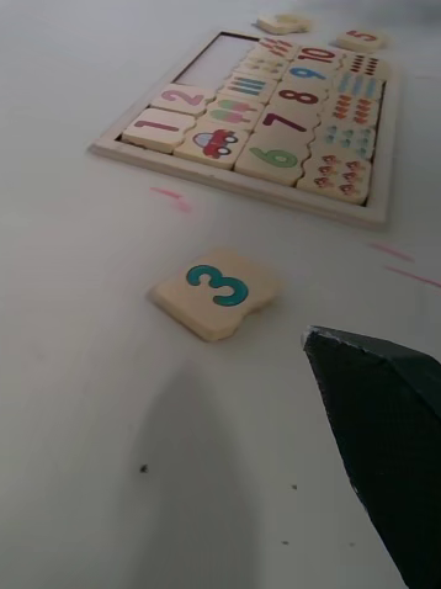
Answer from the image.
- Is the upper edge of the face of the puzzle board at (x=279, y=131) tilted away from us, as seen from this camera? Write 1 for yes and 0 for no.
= 1
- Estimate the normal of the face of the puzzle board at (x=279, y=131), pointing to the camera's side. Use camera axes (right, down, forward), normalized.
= [0.21, -0.69, -0.69]
